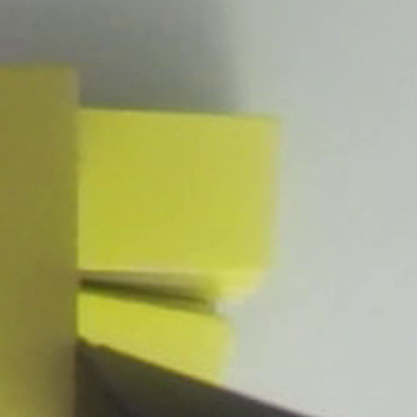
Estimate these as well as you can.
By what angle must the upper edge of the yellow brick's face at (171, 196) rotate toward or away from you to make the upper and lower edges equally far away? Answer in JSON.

{"turn": "away", "degrees": 1}

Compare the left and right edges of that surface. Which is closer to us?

the left edge

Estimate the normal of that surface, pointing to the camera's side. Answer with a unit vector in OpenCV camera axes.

x=0.23, y=0.03, z=-0.97

